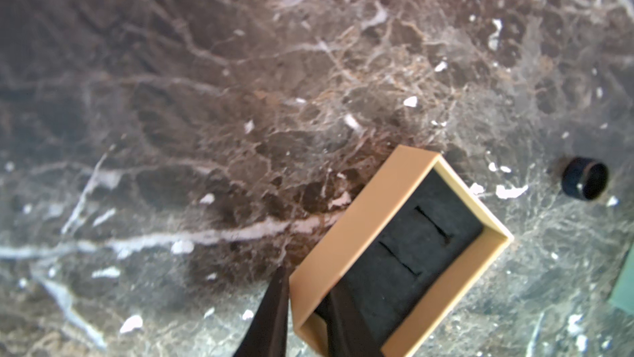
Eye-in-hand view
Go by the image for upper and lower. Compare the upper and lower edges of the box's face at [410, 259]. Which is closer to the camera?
upper
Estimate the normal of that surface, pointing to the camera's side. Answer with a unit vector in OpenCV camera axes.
(0.06, 0.26, -0.96)
